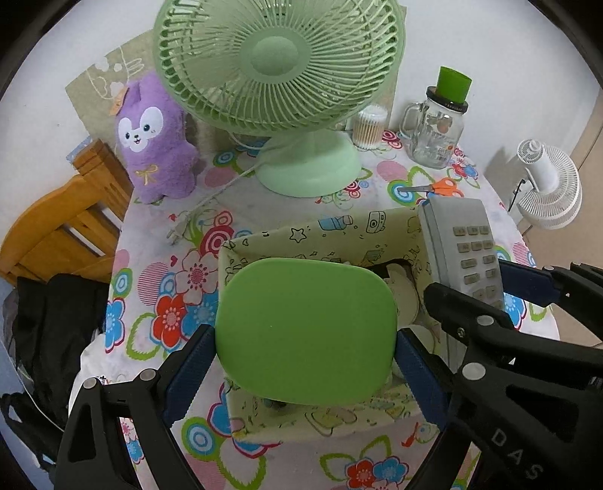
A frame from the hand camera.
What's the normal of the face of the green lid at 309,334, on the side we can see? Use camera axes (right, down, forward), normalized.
x=-0.01, y=-0.29, z=-0.96

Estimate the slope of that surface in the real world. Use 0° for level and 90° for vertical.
15°

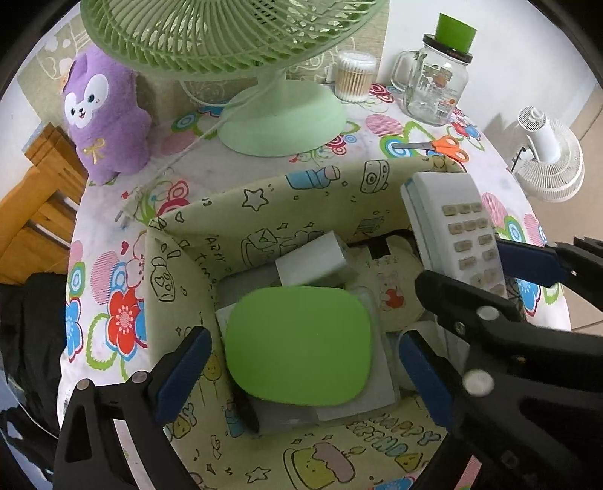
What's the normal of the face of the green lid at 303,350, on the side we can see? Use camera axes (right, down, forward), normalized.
x=-0.15, y=-0.36, z=-0.92

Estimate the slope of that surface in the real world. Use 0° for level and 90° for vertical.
8°

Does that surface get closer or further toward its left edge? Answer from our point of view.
Further

